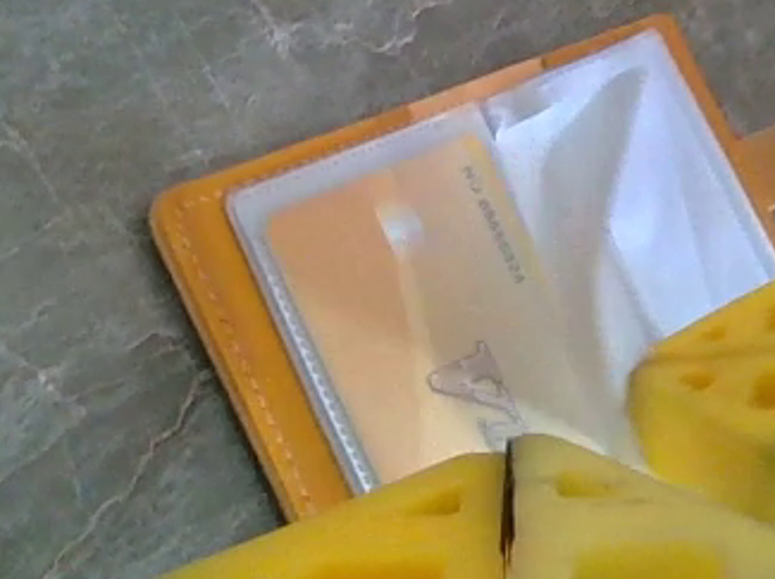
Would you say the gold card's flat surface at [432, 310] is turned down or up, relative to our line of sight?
up

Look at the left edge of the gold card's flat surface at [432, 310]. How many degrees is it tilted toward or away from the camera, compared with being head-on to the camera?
toward by 38 degrees

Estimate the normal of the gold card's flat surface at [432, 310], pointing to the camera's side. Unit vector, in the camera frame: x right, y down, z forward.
x=0.58, y=-0.18, z=-0.80

